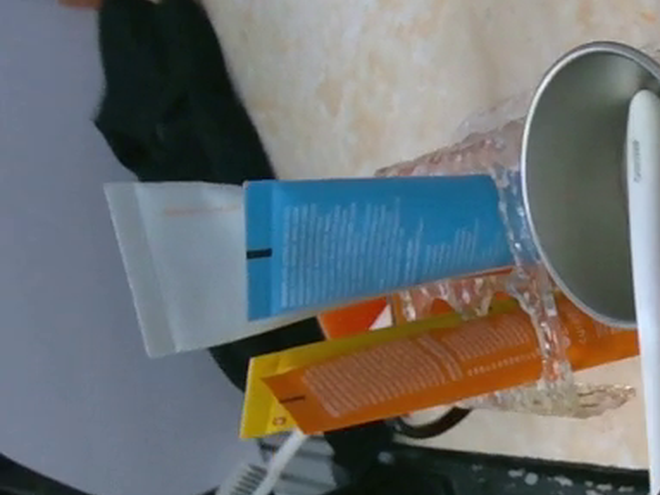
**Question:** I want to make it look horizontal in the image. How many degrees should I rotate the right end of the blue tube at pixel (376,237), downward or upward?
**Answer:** Turn it down by 7 degrees.

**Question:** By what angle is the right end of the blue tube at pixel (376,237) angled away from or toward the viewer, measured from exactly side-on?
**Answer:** Away by 17 degrees.

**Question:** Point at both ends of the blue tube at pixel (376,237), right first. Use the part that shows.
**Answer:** (504,220) and (231,256)

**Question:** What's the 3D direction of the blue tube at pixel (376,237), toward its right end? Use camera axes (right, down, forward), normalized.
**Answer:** (0.96, -0.17, 0.23)

